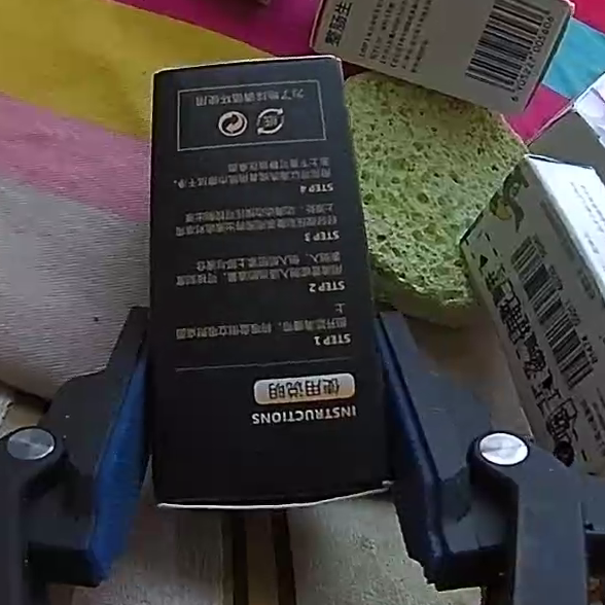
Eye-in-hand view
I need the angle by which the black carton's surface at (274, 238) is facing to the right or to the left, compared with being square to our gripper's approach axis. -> left by 5 degrees
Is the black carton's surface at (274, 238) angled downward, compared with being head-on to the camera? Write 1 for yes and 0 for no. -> 0
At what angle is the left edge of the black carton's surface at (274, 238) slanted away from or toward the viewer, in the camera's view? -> away by 2 degrees
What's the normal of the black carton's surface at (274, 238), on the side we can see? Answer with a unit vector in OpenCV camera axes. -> (0.01, -0.27, -0.96)
